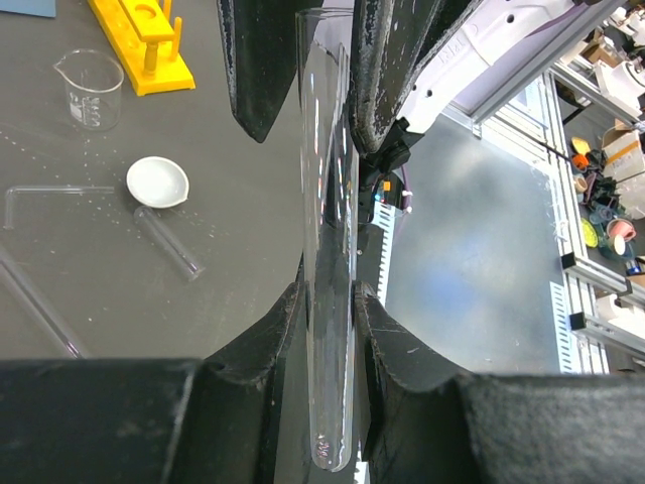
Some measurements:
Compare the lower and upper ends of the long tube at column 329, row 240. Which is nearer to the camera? upper
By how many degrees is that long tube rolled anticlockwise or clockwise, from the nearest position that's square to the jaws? 1° anticlockwise
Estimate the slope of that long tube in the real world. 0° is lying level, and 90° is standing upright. 39°
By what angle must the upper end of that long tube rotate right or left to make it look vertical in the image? turn it 1° right
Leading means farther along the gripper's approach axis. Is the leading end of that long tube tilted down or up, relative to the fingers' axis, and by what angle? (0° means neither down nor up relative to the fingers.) 59° up
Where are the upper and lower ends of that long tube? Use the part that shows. column 325, row 9 and column 334, row 470
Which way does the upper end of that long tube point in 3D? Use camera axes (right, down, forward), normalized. (-0.02, -0.95, -0.31)
